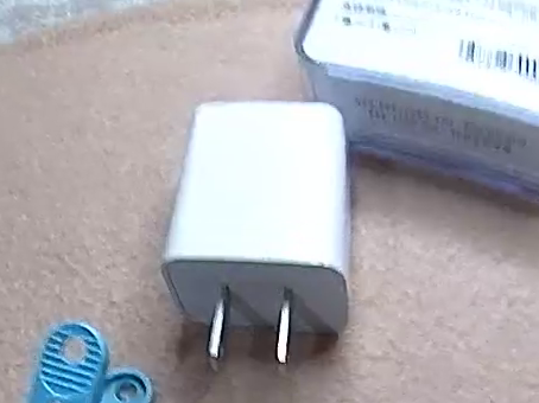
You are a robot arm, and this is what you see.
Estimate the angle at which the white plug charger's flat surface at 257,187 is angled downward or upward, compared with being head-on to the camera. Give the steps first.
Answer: Normal (right, down, forward): (-0.12, -0.68, -0.73)
Result: 44° up
